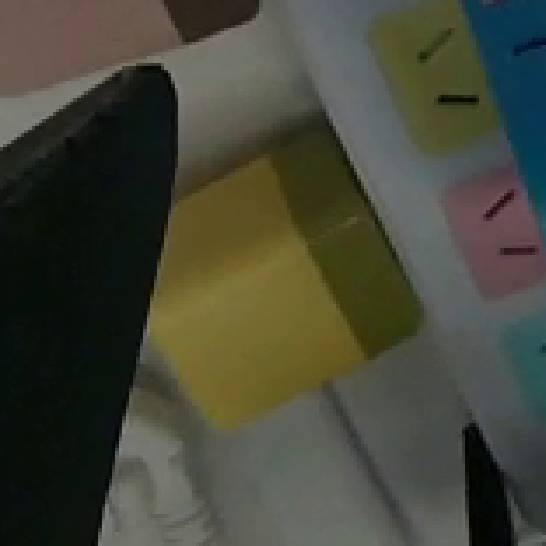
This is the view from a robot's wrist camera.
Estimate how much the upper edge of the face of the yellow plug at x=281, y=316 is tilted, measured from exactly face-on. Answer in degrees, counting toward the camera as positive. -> 46
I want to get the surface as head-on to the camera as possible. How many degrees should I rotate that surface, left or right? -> turn it 10 degrees left
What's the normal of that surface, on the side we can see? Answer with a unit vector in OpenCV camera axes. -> [0.12, 0.69, -0.71]
